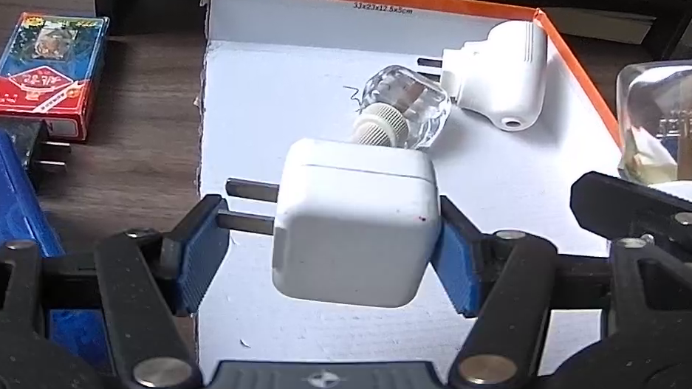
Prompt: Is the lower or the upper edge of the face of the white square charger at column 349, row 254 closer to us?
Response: Upper.

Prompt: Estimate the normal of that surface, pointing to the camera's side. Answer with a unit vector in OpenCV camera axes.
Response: x=-0.05, y=0.62, z=-0.78

